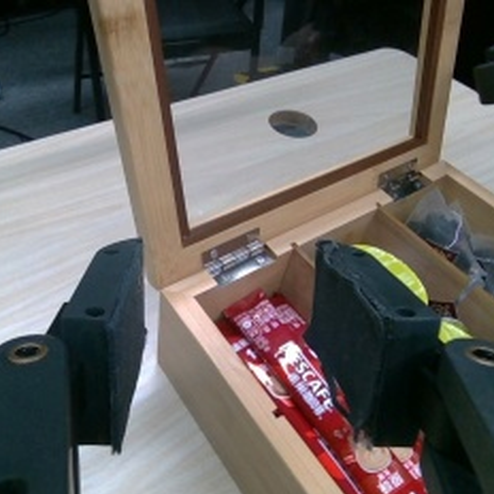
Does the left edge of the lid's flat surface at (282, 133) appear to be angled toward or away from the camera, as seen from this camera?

toward

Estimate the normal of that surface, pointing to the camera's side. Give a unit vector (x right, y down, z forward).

x=0.61, y=0.20, z=-0.77

